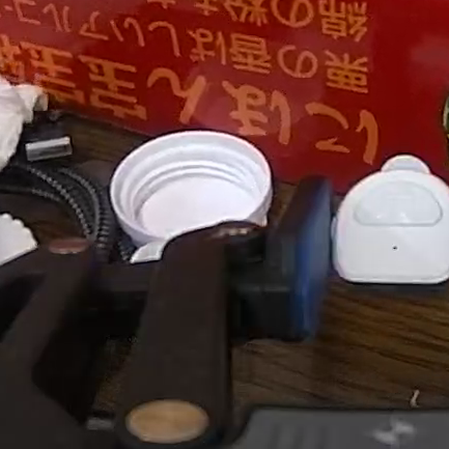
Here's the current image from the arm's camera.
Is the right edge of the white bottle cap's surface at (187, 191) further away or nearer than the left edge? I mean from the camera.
Nearer

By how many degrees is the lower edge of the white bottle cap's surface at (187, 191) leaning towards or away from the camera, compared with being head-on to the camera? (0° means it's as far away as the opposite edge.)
Towards by 45 degrees

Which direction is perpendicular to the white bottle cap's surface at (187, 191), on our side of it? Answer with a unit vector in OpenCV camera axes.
[-0.09, -0.67, -0.73]

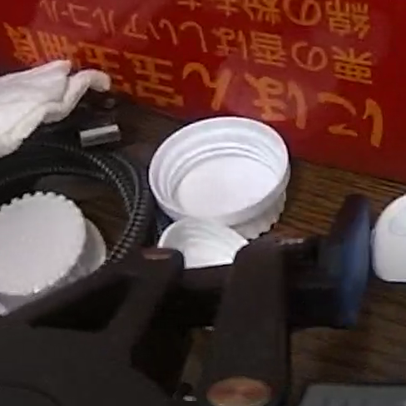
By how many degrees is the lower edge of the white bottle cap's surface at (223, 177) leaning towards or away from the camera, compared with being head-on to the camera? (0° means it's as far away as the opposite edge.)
Towards by 42 degrees

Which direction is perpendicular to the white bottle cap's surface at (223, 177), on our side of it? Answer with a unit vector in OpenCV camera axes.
[-0.18, -0.63, -0.75]

